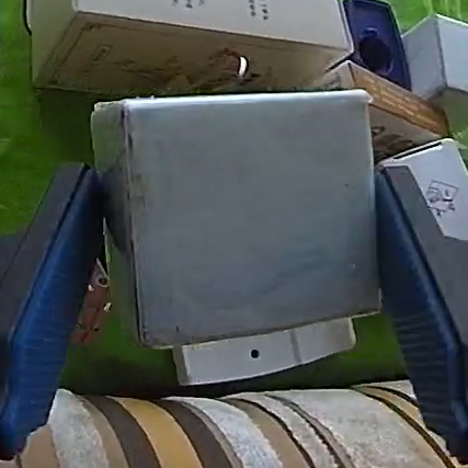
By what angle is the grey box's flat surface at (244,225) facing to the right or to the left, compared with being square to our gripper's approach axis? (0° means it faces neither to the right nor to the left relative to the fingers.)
Right by 23°
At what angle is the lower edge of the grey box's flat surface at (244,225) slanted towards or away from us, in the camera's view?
Away by 1°
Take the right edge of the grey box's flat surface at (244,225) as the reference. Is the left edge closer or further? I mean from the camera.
Closer
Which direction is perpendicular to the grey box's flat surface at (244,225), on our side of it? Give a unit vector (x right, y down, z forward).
[0.36, 0.04, -0.93]
